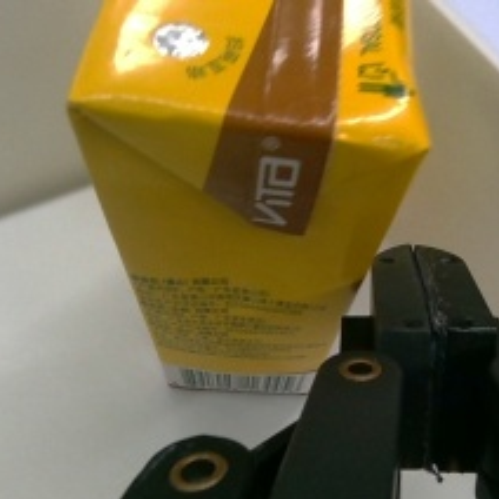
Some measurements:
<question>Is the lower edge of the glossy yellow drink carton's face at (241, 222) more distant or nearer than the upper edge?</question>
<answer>More distant</answer>
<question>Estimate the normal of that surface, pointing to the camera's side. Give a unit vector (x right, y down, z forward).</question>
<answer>x=-0.09, y=0.85, z=-0.52</answer>
